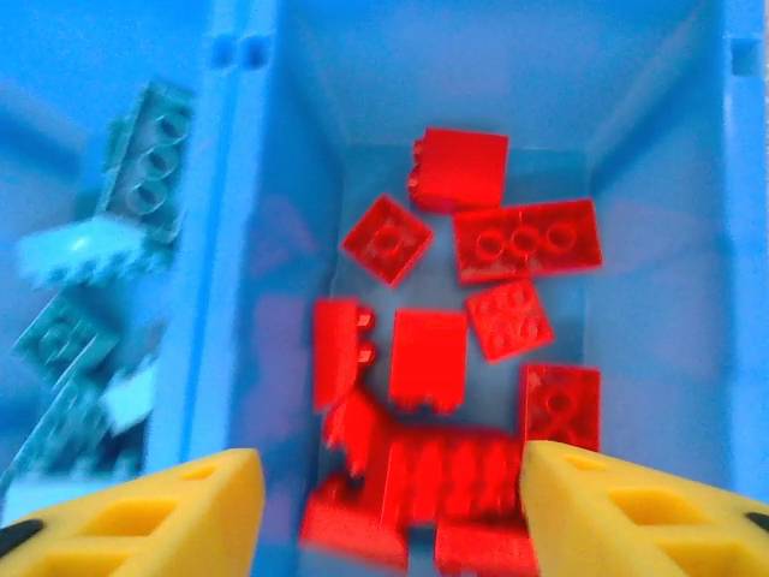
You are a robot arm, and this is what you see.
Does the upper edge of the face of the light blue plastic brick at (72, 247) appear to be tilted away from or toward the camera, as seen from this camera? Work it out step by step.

Normal (right, down, forward): x=-0.10, y=-0.08, z=-0.99
Result: away

